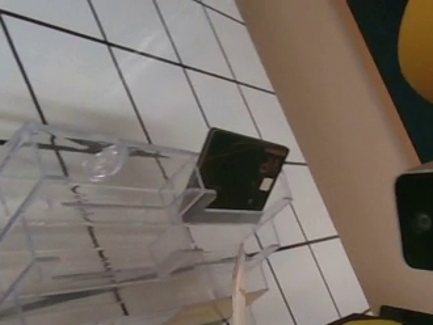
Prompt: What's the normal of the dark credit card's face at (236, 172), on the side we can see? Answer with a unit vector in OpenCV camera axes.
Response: [0.75, 0.27, -0.61]

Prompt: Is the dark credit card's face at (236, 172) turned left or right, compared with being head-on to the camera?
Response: Right

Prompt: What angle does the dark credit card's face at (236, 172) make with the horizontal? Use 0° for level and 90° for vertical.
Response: 46 degrees

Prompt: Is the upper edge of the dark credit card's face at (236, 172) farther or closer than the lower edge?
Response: Closer

